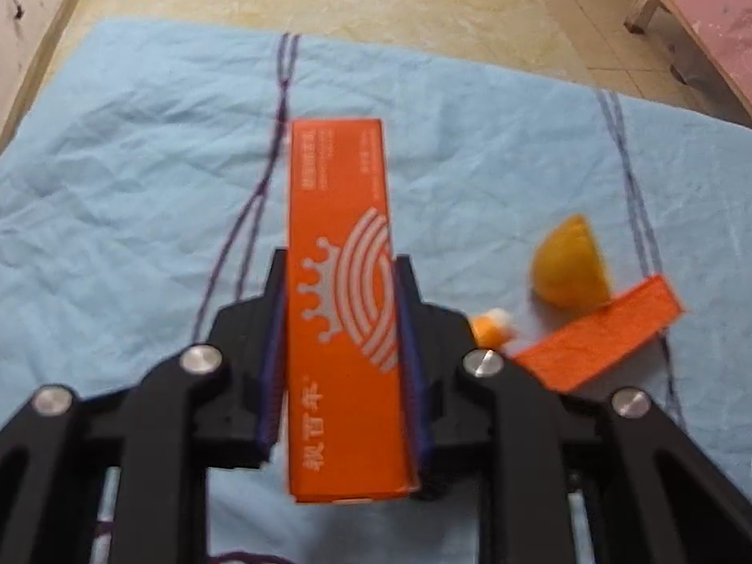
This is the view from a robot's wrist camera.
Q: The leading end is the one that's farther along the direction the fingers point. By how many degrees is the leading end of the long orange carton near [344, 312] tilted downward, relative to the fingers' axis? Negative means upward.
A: -43
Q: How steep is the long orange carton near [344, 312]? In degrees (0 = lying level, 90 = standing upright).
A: 6°
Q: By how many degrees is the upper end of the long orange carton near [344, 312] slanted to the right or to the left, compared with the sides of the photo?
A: 2° left
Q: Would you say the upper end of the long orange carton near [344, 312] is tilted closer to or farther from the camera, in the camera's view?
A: Farther
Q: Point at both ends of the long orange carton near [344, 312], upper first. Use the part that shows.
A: [338, 118] and [350, 503]
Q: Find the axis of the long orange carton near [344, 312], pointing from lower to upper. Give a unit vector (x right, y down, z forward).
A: [-0.06, -0.95, 0.30]
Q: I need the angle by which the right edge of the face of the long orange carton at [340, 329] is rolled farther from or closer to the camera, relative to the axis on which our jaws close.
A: 1° farther
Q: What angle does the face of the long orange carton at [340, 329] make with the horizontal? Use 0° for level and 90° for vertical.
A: 8°
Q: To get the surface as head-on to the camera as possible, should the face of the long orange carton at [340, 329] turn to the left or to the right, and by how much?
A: Turn it 2° left
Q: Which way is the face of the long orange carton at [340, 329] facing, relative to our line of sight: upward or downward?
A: Up
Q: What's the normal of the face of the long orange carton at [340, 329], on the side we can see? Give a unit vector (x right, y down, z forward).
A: [0.09, -0.30, -0.95]
